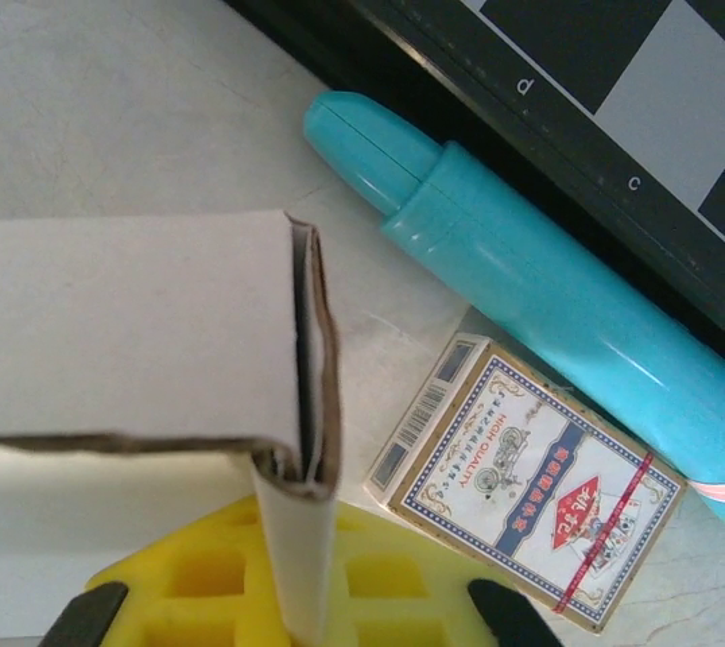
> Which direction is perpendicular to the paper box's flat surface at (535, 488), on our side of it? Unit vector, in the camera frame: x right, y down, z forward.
(0.30, 0.05, -0.95)
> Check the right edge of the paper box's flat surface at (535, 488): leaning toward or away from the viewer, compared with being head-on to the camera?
Away.
